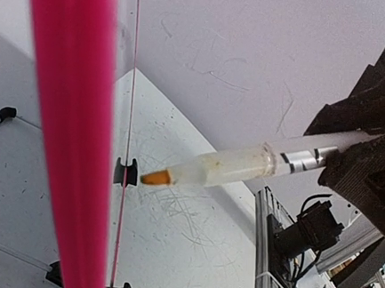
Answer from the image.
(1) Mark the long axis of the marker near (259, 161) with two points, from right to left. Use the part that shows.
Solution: (378, 135) and (141, 184)
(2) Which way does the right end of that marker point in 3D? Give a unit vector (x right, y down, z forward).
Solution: (0.94, -0.17, 0.28)
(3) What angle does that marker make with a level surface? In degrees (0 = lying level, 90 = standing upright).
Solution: 43 degrees
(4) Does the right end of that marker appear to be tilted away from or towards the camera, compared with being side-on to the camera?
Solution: Away from the camera
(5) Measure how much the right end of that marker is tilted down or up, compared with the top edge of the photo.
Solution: Up by 12 degrees
